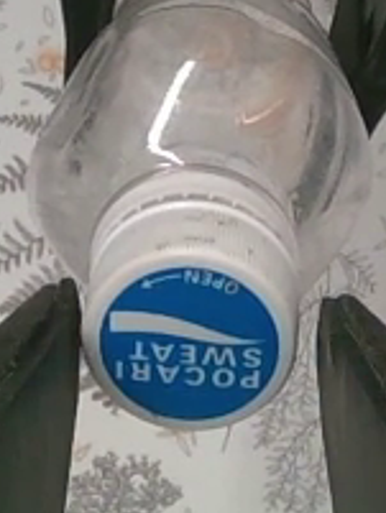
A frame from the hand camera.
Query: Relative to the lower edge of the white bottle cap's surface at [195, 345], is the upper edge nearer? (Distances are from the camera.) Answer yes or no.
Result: Yes.
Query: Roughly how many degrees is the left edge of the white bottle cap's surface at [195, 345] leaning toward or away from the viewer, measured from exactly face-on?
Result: 2° toward the viewer.
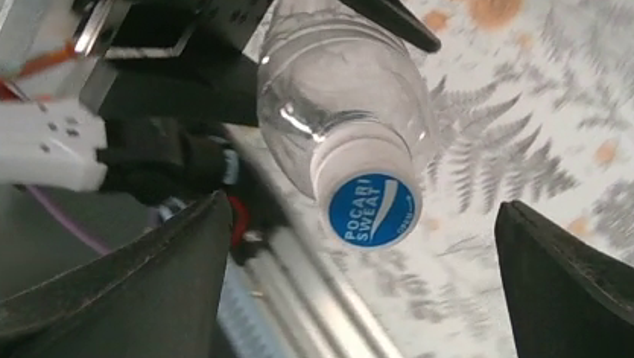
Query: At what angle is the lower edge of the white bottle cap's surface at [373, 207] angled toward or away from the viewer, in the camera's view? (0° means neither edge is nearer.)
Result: 31° away from the viewer.
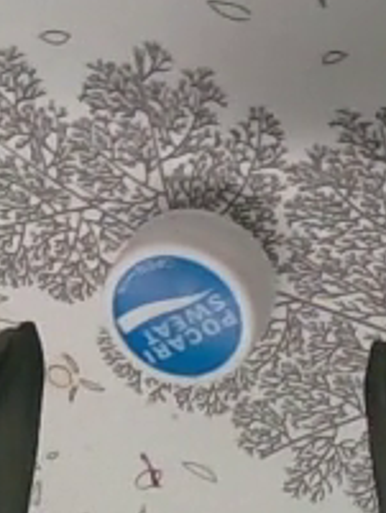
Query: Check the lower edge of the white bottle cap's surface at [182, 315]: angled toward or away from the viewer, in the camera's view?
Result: Away from the viewer.
